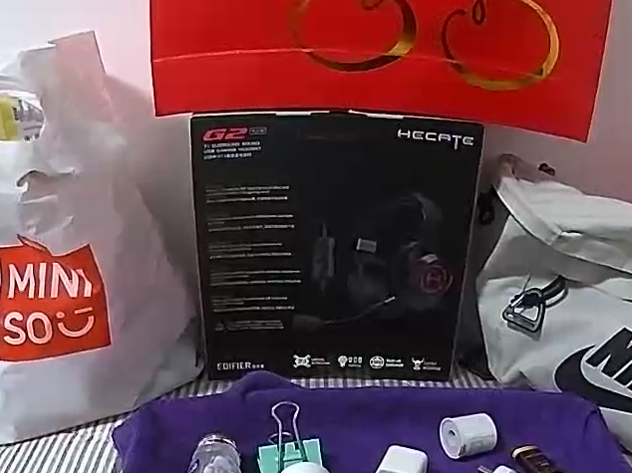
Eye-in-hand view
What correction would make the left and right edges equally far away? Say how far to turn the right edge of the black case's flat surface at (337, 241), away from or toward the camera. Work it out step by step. Normal (right, down, forward): x=0.01, y=0.28, z=-0.96
Result: turn it 3 degrees toward the camera
